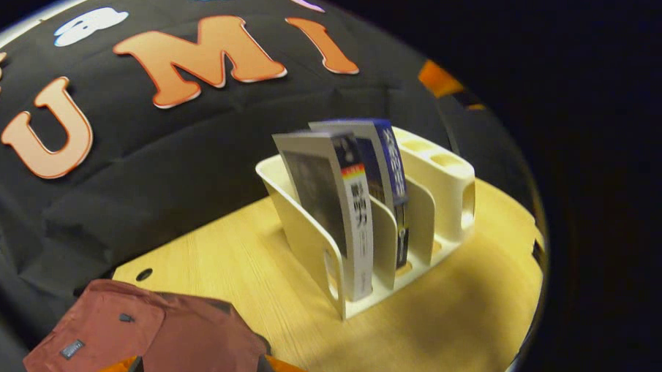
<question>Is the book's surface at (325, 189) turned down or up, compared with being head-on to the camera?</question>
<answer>Down.</answer>
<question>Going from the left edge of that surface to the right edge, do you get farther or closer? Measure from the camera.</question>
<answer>Closer.</answer>
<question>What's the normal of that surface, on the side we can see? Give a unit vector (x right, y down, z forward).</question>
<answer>x=-0.84, y=0.30, z=-0.45</answer>
